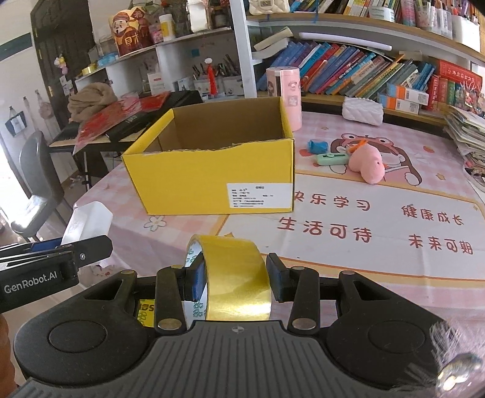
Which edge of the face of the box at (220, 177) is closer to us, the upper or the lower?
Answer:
Upper.
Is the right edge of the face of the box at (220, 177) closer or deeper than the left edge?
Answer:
Closer.
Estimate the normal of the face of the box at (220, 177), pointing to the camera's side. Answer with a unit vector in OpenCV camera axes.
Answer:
(-0.08, 0.64, -0.76)
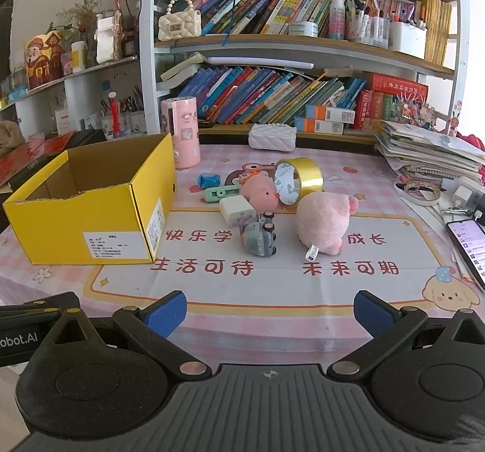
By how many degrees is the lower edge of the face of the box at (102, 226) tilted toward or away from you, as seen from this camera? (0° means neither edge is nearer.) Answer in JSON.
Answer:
{"direction": "away", "degrees": 39}
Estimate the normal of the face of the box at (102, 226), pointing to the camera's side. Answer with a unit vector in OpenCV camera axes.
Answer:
(0.06, 0.58, -0.81)
